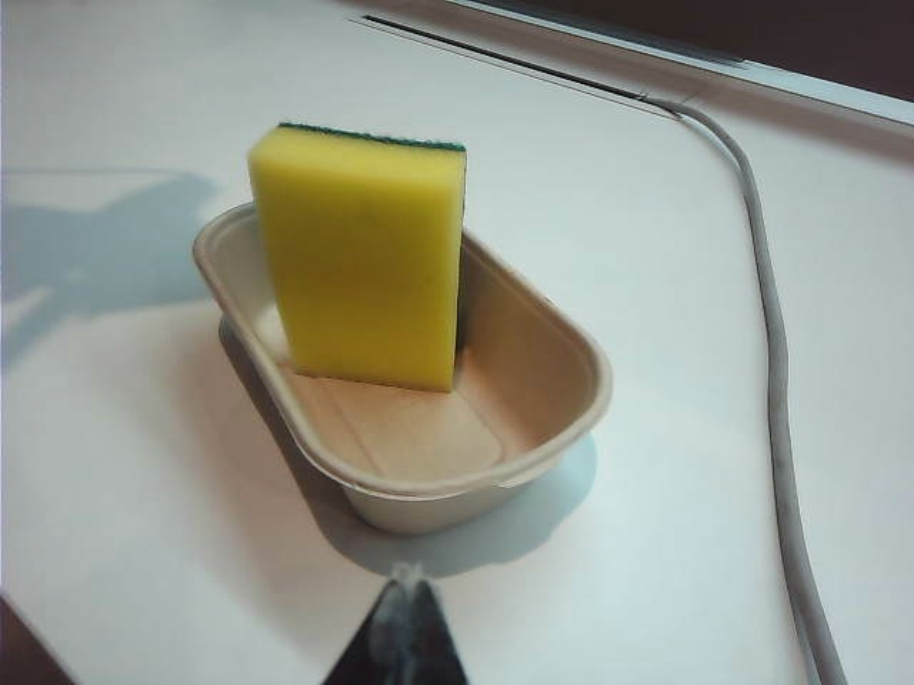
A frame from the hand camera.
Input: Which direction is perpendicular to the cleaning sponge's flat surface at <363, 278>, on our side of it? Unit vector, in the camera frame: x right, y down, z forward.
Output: x=-0.12, y=0.70, z=-0.70
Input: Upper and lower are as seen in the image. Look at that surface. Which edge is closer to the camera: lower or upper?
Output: Upper
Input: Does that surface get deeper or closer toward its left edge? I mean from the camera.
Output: Deeper
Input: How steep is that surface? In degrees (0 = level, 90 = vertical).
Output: 85 degrees
